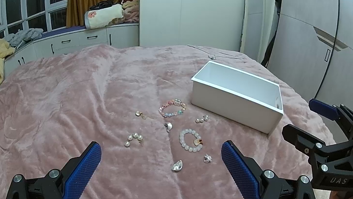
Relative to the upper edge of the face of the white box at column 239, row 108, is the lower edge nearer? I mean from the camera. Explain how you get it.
Normal (right, down, forward): (-0.50, 0.58, -0.64)
Result: Nope
